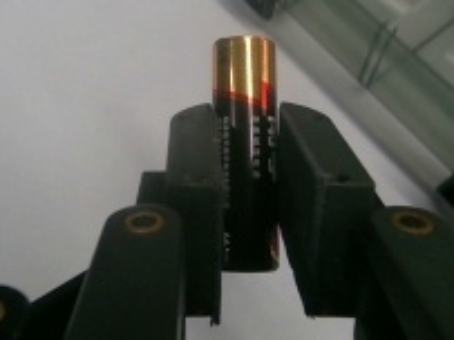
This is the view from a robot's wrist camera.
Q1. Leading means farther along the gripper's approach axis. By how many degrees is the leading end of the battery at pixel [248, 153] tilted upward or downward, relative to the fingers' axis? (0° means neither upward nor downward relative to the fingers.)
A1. Up by 63 deg.

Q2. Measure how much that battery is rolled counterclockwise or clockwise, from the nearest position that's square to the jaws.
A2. CCW by 4 deg.

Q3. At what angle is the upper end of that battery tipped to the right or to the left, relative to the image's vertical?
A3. Left by 4 deg.

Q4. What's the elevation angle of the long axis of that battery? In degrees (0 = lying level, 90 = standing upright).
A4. 13 deg.

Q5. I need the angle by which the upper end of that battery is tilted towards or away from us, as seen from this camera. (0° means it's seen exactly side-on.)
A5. Away by 6 deg.

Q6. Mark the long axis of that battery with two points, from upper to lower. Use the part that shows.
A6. [241, 37] and [257, 271]

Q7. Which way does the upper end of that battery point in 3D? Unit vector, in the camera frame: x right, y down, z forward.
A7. (-0.06, -1.00, 0.07)

